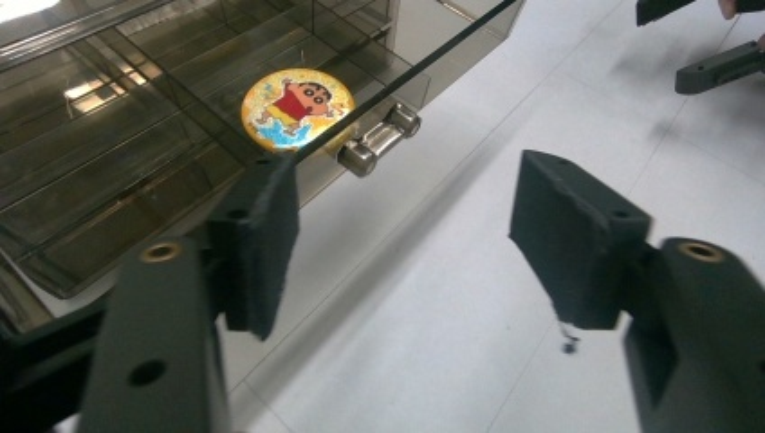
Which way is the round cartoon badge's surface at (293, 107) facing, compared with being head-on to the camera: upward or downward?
Upward.
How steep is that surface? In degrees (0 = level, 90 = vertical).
3°.
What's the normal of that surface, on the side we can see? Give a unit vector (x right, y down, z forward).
x=0.09, y=-0.49, z=-0.87
